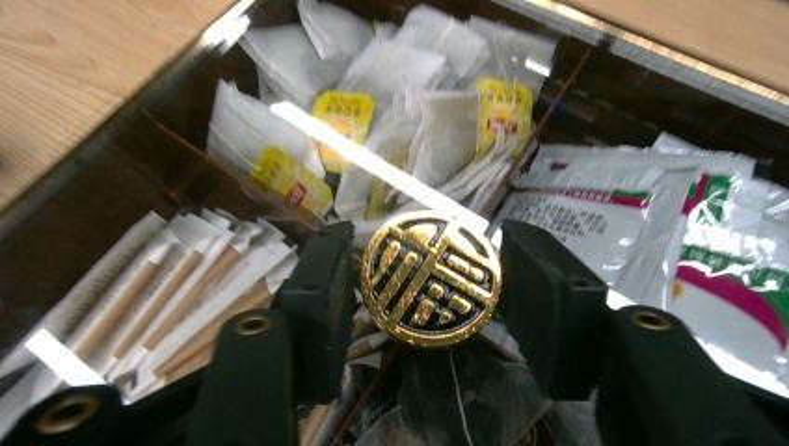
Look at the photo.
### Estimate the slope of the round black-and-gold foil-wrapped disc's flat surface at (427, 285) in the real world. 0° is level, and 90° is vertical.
3 deg

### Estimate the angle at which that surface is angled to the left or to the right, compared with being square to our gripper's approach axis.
3 deg left

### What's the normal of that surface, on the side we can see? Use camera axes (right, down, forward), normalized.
[-0.04, -0.29, -0.96]

